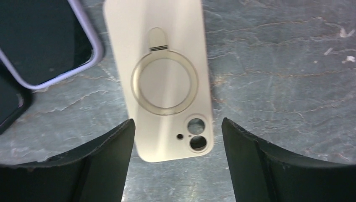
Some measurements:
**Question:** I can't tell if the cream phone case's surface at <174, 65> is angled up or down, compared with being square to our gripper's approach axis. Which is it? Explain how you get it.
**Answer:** Normal (right, down, forward): [0.06, 0.29, -0.96]
Fingers: [0.01, -0.77, 0.64]
Result: up

